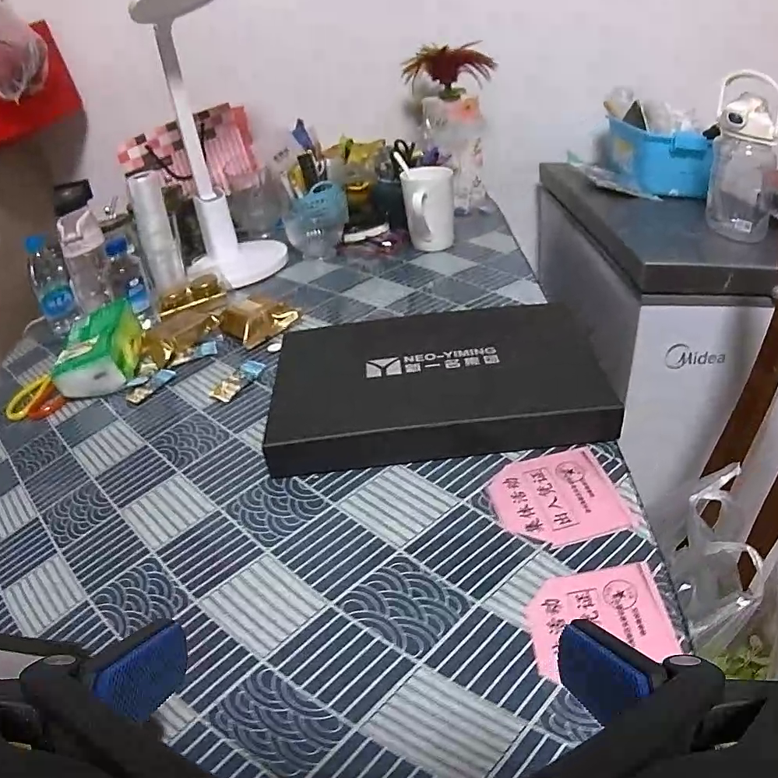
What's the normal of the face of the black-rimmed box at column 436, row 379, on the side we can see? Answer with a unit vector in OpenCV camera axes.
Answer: (-0.11, -0.81, -0.58)
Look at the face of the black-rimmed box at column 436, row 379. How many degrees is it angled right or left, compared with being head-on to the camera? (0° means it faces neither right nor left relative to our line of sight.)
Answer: Left by 6 degrees
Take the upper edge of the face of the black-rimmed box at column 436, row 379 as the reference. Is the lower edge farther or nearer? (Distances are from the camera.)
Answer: Nearer
